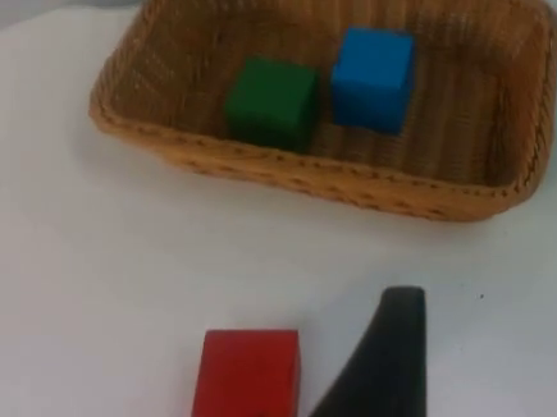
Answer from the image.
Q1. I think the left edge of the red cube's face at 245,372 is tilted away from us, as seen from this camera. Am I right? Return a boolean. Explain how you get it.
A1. Normal (right, down, forward): (-0.10, -0.55, -0.83)
Result: true

